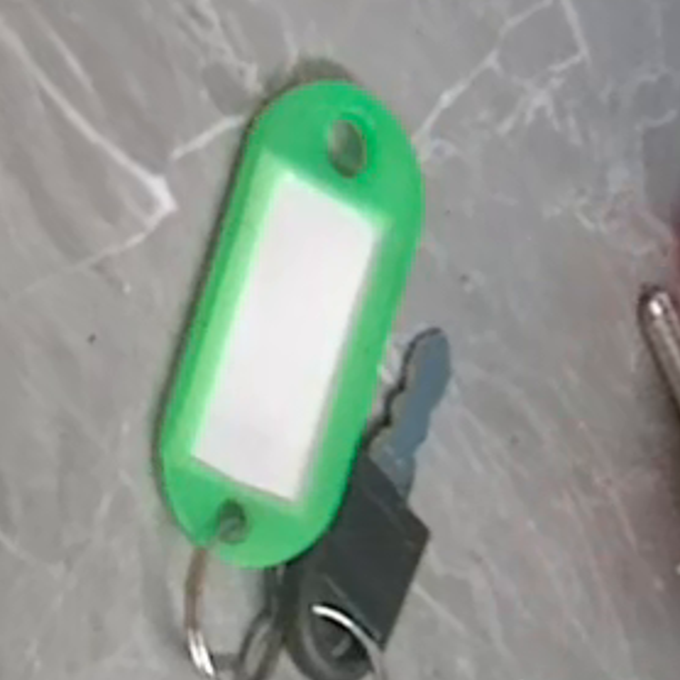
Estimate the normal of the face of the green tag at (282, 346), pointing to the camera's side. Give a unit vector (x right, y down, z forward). [0.60, -0.03, -0.80]
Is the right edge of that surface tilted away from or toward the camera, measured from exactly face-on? away from the camera
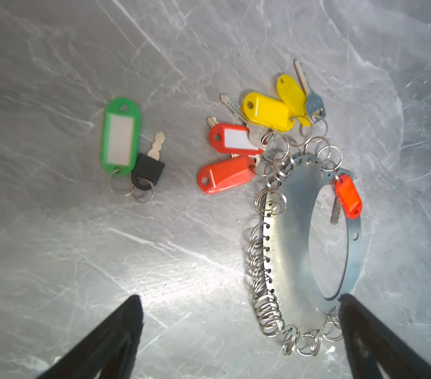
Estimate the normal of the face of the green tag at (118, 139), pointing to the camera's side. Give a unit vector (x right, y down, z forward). [0.07, 0.13, -0.99]
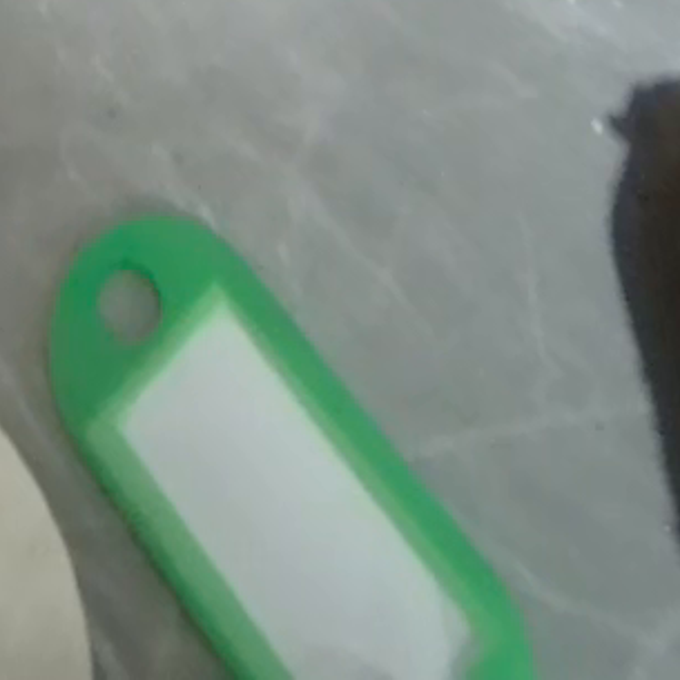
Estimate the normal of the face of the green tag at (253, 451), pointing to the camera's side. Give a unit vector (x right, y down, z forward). [0.15, -0.13, -0.98]
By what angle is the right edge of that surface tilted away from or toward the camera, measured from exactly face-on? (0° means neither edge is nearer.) away from the camera by 6°
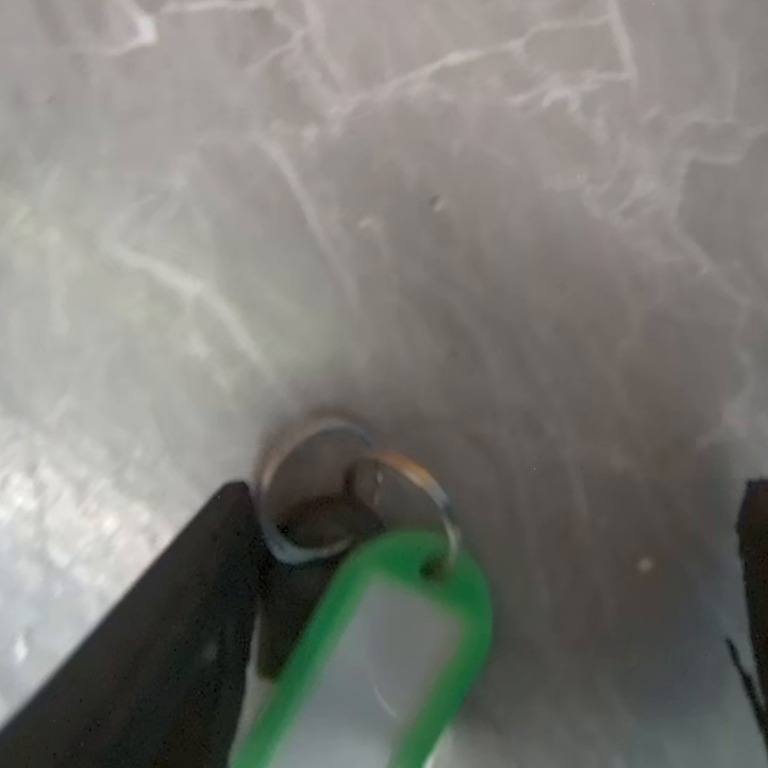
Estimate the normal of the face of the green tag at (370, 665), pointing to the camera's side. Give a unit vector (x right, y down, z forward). [0.00, 0.21, -0.98]
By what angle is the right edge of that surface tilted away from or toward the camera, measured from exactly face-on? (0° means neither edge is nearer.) 0°
